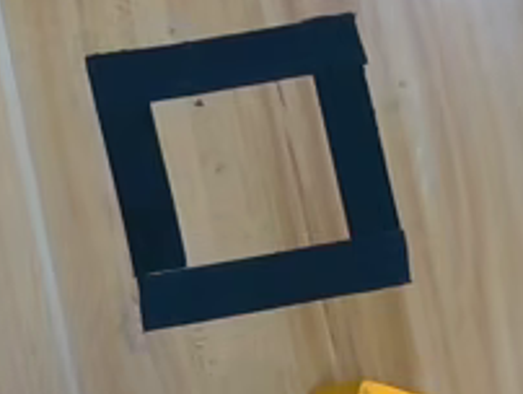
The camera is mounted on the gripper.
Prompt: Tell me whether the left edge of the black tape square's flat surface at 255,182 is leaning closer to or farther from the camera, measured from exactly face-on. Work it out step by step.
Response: Normal (right, down, forward): (0.36, -0.24, -0.90)
Result: Closer.

